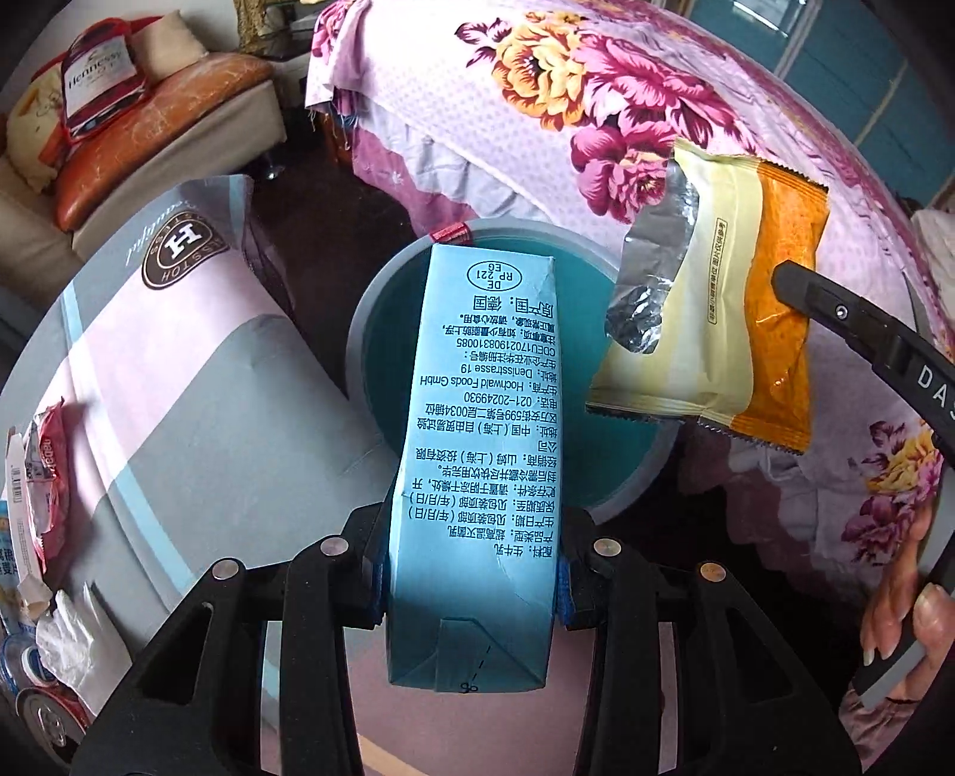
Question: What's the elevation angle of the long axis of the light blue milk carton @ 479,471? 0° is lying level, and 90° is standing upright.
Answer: 5 degrees

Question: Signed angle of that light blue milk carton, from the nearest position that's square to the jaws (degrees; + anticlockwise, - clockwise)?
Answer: -6

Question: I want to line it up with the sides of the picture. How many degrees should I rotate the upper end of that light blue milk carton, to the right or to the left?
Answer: turn it 5 degrees left

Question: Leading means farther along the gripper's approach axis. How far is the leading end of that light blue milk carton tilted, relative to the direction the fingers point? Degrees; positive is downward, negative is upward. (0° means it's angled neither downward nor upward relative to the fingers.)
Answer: -59

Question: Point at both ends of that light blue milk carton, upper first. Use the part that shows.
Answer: 496,246 and 458,692

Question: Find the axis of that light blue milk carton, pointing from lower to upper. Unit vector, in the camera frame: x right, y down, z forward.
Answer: x=0.08, y=-0.96, z=0.27

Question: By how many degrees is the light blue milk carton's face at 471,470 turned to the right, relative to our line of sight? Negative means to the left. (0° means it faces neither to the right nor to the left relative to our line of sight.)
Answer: 2

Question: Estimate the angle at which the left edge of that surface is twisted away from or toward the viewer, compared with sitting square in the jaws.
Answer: 1 degree toward

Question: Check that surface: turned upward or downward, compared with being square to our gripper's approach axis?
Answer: up

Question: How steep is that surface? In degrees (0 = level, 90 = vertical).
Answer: 5 degrees

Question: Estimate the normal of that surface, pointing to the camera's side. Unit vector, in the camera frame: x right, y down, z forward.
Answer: x=0.06, y=-0.27, z=-0.96

